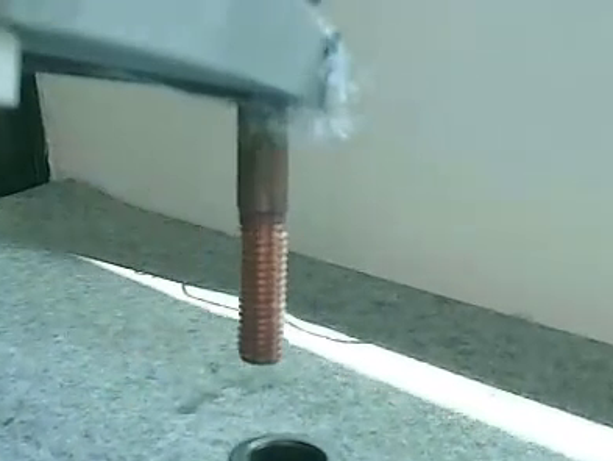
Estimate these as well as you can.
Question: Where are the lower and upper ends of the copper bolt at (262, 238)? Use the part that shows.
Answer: (263, 363) and (261, 104)

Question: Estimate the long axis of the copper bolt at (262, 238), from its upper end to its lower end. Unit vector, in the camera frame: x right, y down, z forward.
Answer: (-0.02, 0.98, 0.19)

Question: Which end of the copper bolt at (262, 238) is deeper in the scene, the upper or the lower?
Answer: Lower.

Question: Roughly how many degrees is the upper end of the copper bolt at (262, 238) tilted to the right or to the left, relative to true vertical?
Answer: Right by 1°.

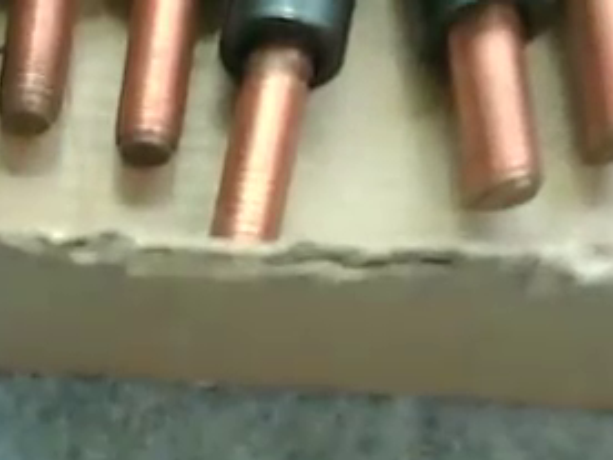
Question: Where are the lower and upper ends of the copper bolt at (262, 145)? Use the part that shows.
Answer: (242, 240) and (284, 44)

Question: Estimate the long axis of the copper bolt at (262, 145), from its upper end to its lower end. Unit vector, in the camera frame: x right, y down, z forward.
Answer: (-0.17, 0.94, -0.30)

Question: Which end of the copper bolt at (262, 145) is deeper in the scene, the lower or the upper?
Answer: Upper.

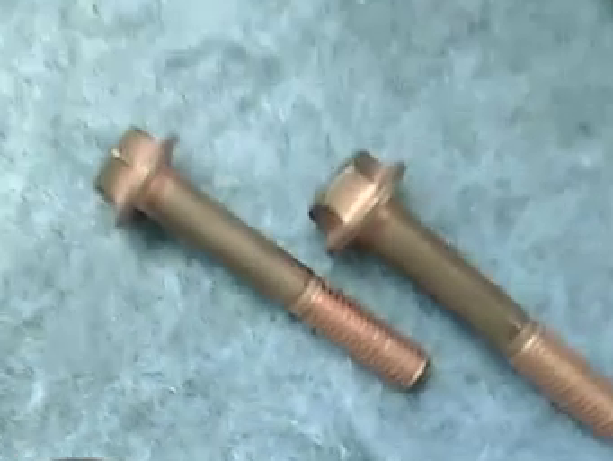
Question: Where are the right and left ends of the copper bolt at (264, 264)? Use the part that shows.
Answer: (423, 377) and (109, 154)

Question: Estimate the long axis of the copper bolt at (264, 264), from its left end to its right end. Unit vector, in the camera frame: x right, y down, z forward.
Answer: (0.80, 0.59, 0.14)

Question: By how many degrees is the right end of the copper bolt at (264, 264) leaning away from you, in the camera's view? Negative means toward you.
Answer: 7

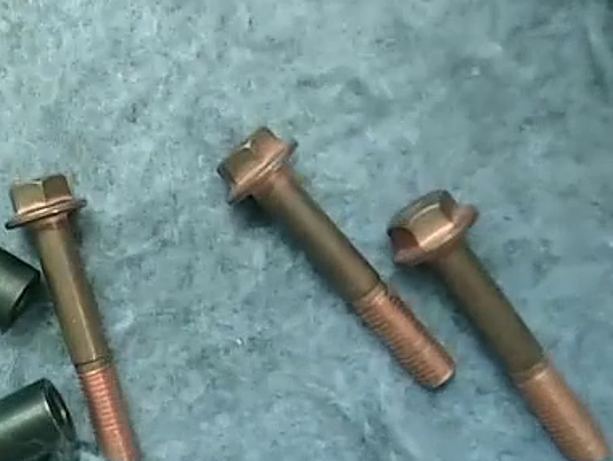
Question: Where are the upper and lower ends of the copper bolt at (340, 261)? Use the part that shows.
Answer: (240, 144) and (445, 382)

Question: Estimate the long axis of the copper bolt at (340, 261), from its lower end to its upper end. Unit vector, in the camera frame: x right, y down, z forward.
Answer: (-0.64, -0.75, -0.18)

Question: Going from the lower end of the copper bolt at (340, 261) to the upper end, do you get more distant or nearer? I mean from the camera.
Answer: Nearer.

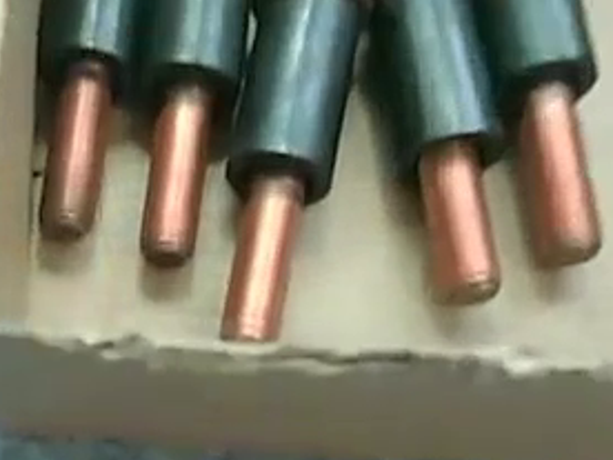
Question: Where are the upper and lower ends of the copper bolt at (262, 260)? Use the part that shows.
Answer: (282, 174) and (242, 343)

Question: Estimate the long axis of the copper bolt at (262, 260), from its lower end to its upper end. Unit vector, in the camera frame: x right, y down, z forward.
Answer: (0.18, -0.89, 0.41)

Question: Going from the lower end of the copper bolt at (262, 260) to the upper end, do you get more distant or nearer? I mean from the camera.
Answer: More distant.

